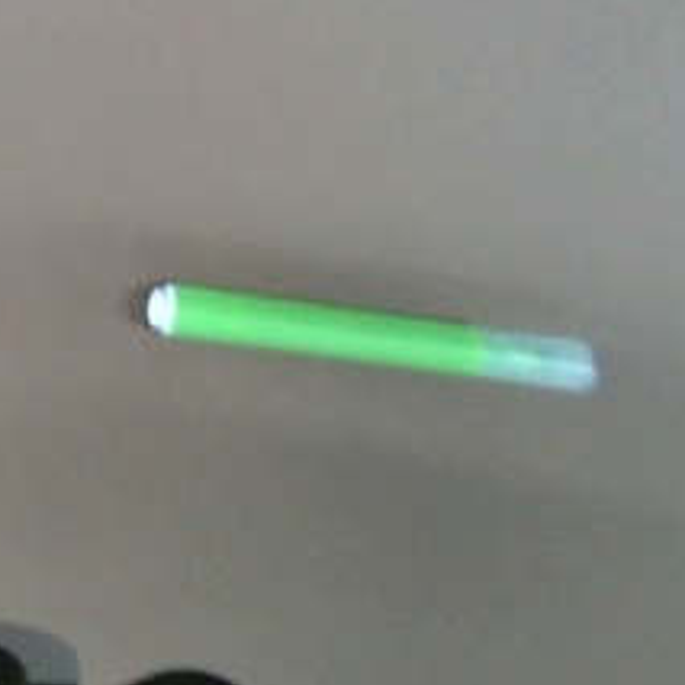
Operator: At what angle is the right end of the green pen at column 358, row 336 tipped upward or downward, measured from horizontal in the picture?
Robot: 8° downward
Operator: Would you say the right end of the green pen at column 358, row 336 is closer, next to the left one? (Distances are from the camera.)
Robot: no
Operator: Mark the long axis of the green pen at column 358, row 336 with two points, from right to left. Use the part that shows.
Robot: column 594, row 370 and column 146, row 304
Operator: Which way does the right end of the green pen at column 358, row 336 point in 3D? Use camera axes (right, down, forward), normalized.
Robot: [0.94, 0.12, 0.32]
